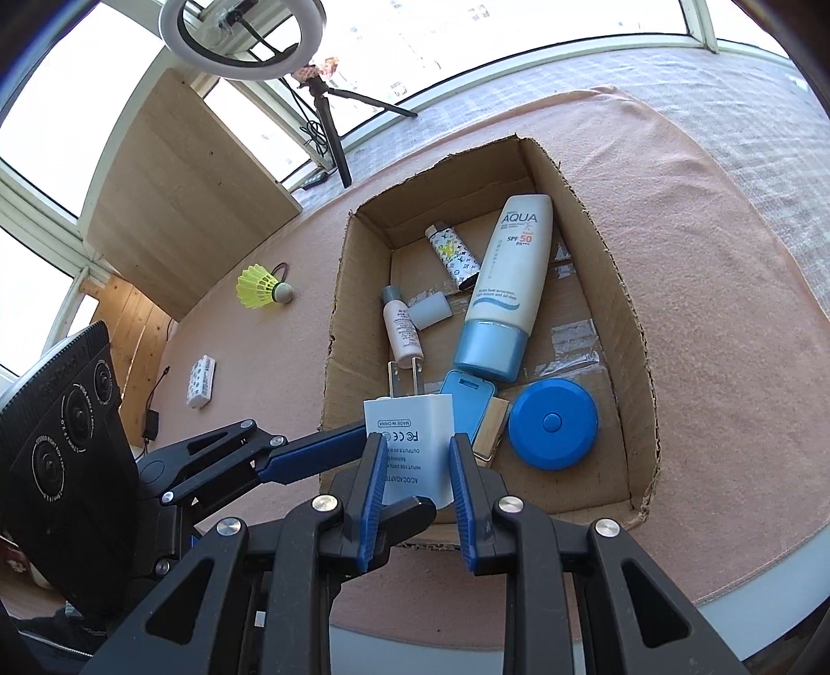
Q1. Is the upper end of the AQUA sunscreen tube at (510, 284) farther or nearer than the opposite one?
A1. farther

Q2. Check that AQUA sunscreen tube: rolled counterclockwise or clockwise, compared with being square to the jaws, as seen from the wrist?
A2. CW

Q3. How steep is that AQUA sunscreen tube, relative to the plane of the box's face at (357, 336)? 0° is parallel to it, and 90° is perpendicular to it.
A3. 26 degrees

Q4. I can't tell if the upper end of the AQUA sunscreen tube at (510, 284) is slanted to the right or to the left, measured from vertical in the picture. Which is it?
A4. right

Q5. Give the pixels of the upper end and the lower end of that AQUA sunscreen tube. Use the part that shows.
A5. (533, 190) and (482, 378)

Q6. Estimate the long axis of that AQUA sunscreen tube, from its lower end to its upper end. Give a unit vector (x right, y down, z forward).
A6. (0.33, -0.92, 0.22)

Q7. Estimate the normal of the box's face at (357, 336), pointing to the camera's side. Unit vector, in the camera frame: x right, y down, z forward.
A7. (0.82, -0.29, -0.50)

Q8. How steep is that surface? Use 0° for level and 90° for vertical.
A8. 85 degrees

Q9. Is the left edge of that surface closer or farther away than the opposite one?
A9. closer

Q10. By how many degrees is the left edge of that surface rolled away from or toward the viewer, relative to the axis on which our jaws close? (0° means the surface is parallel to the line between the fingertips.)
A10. 55 degrees toward

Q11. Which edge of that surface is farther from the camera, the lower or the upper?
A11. upper

